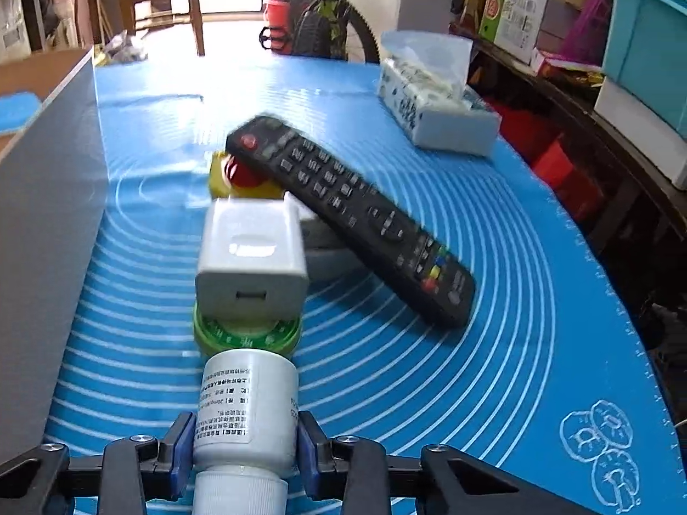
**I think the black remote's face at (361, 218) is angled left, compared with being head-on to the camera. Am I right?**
No

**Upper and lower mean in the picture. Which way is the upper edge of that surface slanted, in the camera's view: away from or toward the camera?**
Away from the camera

